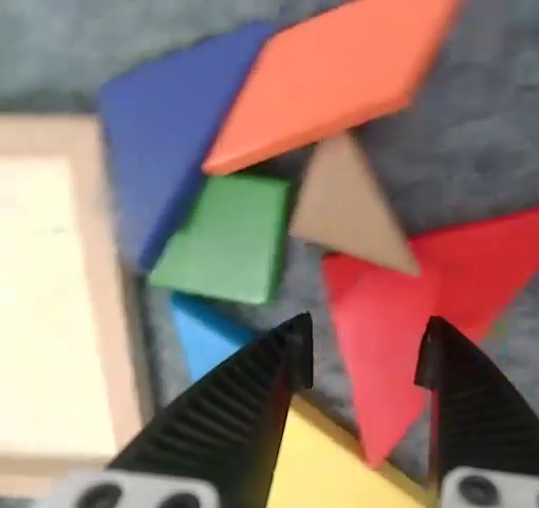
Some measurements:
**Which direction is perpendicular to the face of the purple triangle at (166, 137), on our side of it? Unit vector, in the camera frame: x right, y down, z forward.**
(-0.29, -0.05, -0.96)

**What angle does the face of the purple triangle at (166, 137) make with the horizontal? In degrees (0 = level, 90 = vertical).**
20°

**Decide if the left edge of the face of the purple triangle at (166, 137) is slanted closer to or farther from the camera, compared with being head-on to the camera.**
farther from the camera

